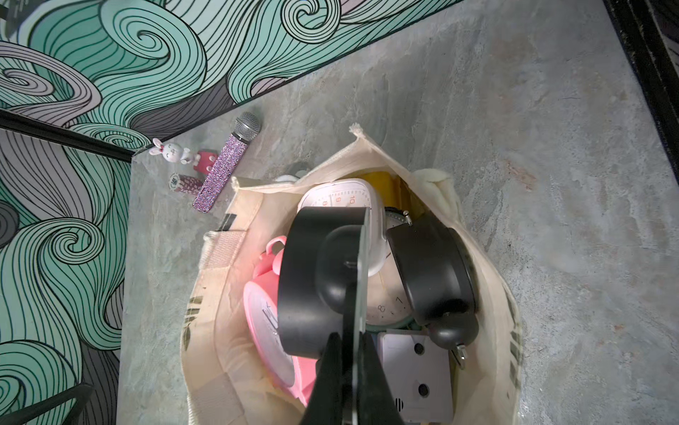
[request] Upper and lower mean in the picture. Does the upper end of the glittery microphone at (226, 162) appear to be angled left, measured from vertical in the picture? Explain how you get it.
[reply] Ends: upper (253, 115); lower (198, 210)
Result: nope
